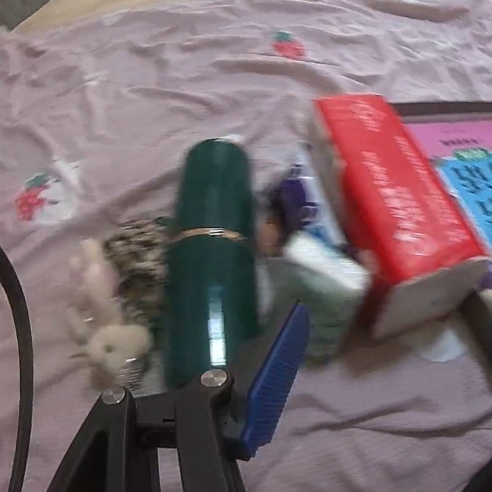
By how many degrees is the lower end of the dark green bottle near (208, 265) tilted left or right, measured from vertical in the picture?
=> 6° left.
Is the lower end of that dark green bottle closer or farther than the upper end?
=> Closer.
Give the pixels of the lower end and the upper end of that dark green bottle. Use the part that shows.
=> (204, 391) and (228, 140)
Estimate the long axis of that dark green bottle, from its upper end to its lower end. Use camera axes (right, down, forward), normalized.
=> x=-0.06, y=0.83, z=-0.56
